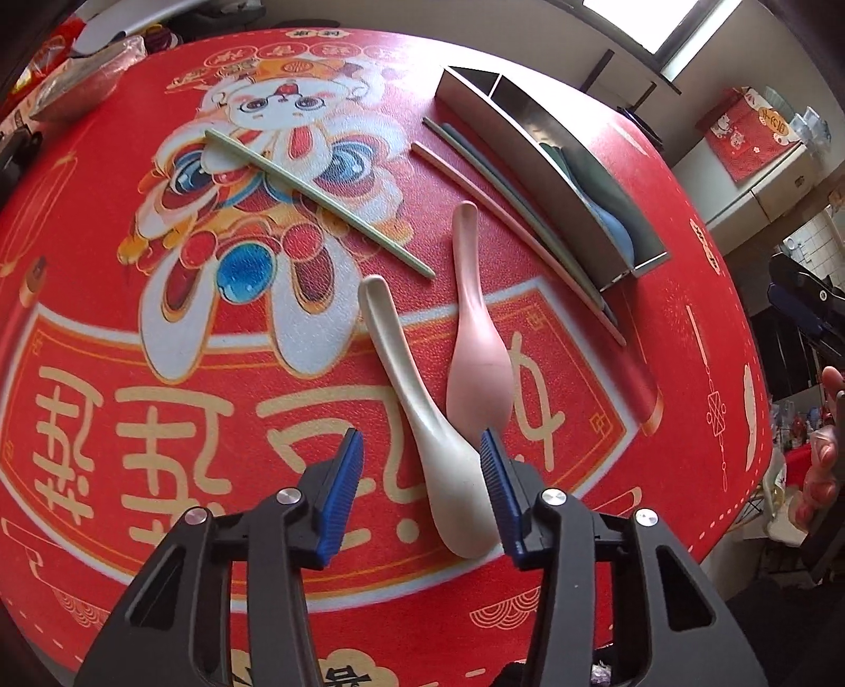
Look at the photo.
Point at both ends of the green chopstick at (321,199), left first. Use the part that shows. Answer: (205,130) and (434,277)
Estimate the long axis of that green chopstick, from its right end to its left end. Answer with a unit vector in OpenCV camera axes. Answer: (-0.80, -0.61, 0.00)
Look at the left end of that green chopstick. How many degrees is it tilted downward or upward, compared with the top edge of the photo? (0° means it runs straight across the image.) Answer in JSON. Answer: {"direction": "up", "degrees": 33}
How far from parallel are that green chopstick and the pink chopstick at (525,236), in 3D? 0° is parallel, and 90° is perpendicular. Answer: 8 deg.
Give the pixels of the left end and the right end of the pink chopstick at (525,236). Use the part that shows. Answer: (411,143) and (624,346)
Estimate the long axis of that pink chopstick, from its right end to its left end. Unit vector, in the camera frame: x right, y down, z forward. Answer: (-0.71, -0.70, 0.05)
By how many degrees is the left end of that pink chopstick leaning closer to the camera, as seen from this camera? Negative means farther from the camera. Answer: -3
